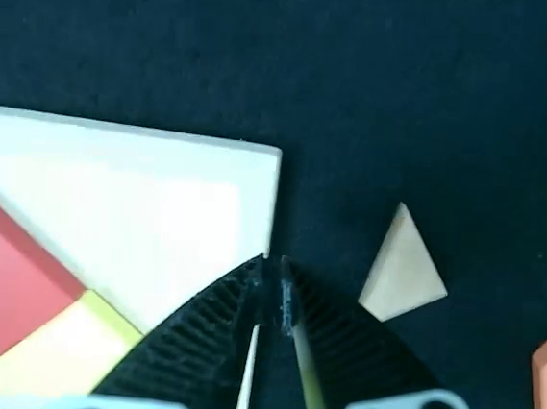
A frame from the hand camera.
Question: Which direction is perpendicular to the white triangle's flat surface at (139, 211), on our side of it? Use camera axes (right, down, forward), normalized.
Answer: (-0.09, 0.39, -0.92)

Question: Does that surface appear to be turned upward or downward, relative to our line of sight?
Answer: Down.

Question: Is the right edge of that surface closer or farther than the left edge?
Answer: Closer.

